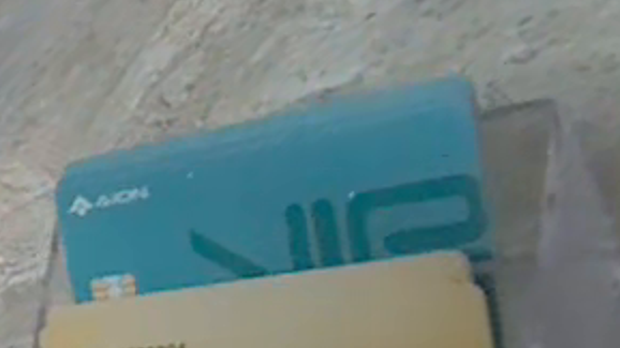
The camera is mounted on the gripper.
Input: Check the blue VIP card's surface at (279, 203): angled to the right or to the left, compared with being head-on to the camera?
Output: To the left
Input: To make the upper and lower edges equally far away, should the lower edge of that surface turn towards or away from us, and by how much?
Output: Turn it towards us by 6 degrees
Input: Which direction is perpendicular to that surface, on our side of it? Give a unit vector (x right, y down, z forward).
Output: [-0.38, 0.09, -0.92]
